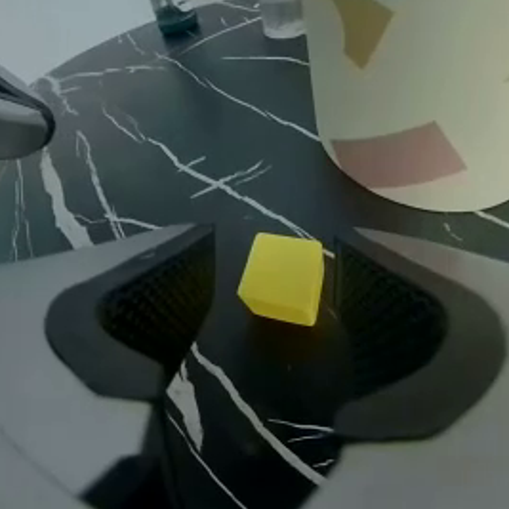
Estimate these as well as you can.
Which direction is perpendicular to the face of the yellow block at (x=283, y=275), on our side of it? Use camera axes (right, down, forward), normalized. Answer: [-0.24, -0.39, -0.89]
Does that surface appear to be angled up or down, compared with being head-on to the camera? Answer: up
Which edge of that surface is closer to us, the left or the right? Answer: the right edge
